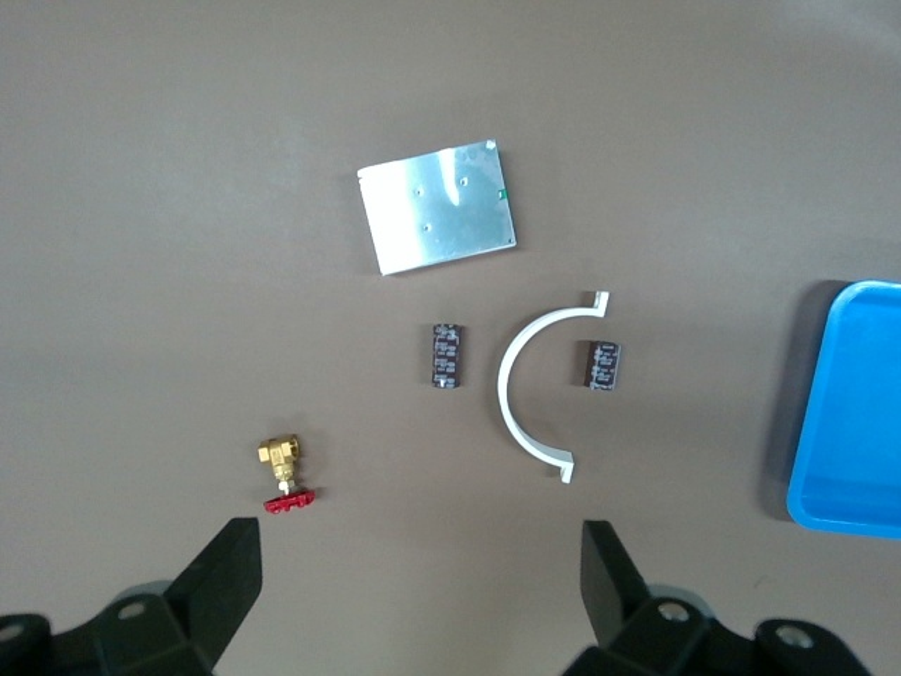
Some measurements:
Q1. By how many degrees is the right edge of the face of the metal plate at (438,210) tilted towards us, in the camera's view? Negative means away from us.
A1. 1

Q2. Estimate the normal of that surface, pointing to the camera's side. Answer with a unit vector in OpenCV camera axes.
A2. x=0.00, y=0.17, z=-0.99

